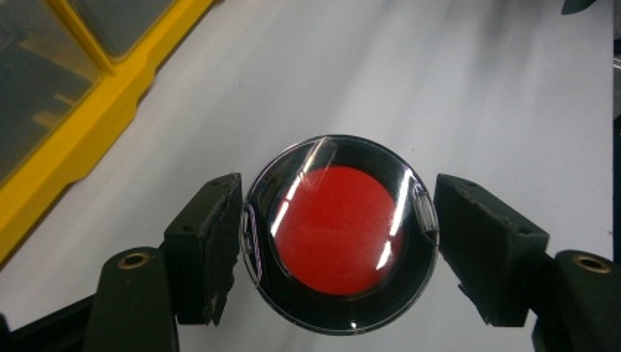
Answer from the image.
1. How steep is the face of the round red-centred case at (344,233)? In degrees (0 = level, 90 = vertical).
8°
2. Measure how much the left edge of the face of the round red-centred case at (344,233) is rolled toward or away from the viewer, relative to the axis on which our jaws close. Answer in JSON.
{"direction": "toward", "degrees": 1}
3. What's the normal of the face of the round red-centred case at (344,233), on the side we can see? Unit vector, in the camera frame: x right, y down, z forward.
(0.01, -0.30, -0.95)
